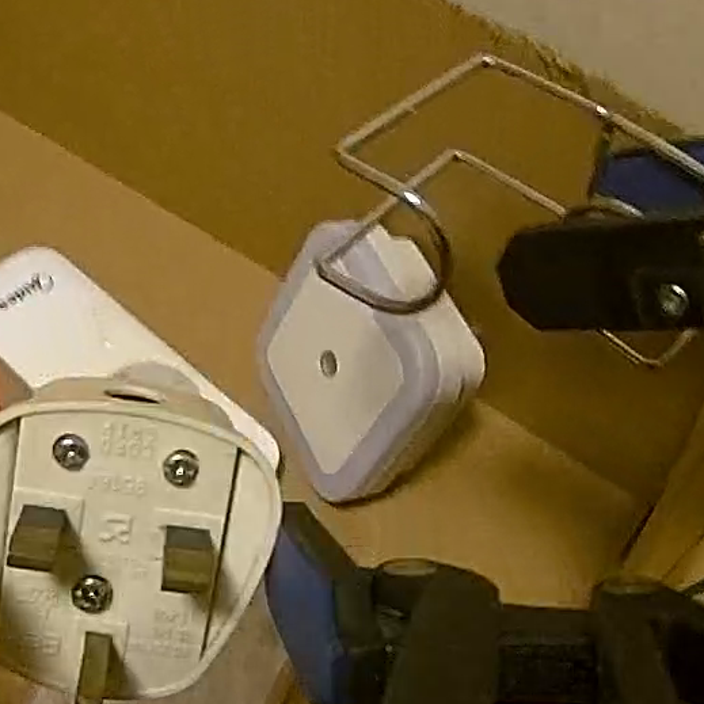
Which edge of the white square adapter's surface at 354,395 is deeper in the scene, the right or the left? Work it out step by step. Normal (right, down, forward): (-0.39, 0.36, -0.85)
Result: left
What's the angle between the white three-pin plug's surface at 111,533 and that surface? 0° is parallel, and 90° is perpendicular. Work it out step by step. Normal (right, down, forward): (0.17, -0.06, -0.98)
Other normal: (-0.39, 0.36, -0.85)
Result: 41°
